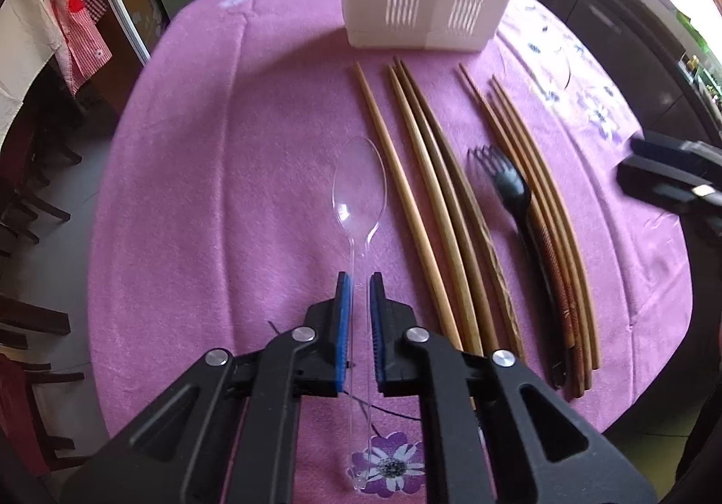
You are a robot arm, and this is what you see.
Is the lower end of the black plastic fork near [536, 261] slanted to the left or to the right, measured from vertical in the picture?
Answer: Right.
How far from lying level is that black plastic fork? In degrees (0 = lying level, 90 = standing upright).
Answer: 5 deg.
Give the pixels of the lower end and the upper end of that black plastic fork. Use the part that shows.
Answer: [561, 387] and [489, 141]
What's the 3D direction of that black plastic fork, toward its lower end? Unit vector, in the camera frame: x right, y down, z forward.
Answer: [0.27, 0.95, -0.13]
